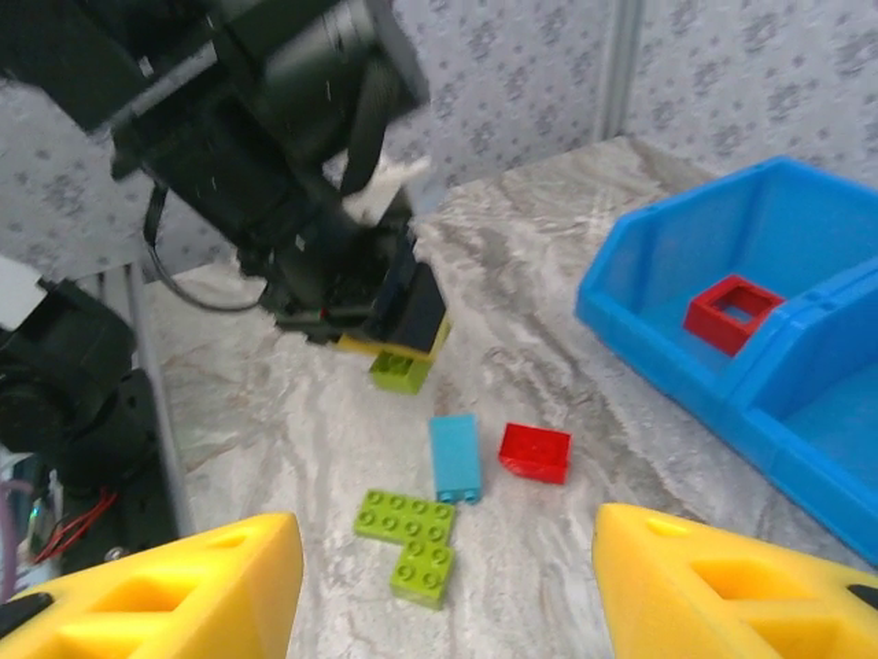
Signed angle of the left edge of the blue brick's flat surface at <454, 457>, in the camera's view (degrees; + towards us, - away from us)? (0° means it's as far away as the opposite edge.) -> -1
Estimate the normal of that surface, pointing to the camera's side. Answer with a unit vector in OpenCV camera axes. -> x=-0.05, y=-0.03, z=-1.00
